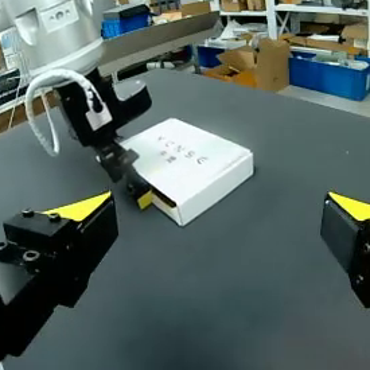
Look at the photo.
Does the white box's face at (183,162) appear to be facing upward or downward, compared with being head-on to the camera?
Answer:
Up
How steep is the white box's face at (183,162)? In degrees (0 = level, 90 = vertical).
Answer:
1 degree
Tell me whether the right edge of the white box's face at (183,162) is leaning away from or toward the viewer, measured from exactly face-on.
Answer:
Toward
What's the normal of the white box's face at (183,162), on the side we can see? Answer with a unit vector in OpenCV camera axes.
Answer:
x=-0.22, y=-0.74, z=-0.64
